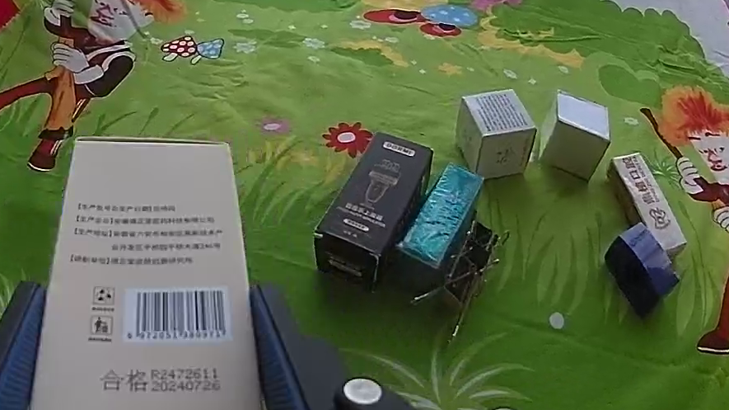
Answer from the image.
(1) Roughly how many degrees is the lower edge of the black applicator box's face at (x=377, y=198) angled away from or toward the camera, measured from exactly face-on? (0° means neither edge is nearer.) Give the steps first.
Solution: Normal (right, down, forward): (0.02, -0.63, -0.77)
Result: Toward by 40°
